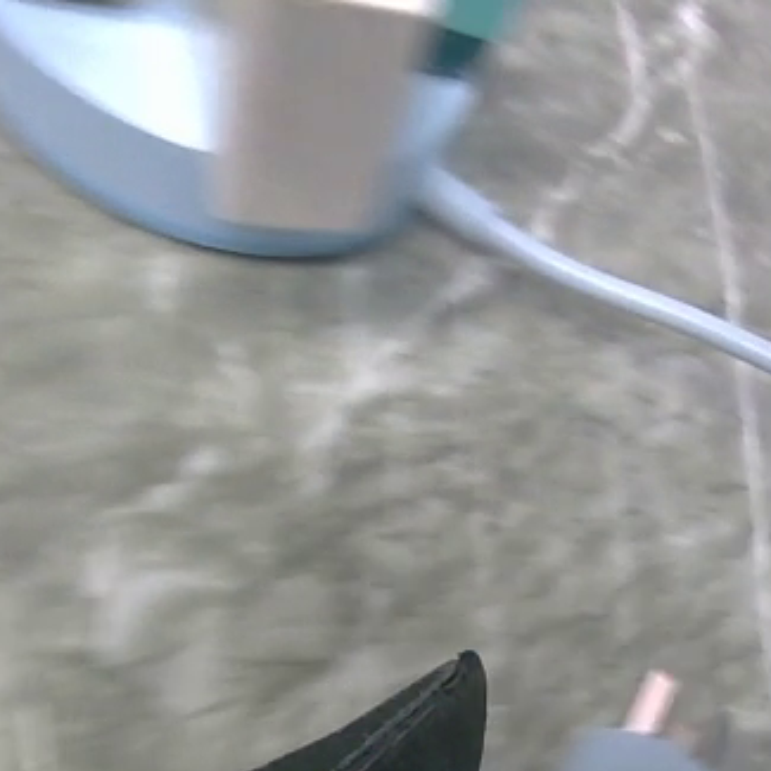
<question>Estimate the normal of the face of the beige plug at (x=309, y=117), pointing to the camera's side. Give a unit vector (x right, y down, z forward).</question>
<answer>[0.07, 0.87, -0.49]</answer>
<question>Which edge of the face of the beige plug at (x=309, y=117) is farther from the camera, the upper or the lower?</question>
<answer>lower</answer>
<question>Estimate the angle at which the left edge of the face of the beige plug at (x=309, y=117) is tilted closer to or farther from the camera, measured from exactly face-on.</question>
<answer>closer by 1 degree</answer>
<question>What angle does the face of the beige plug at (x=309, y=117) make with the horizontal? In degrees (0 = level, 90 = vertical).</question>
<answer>90 degrees</answer>
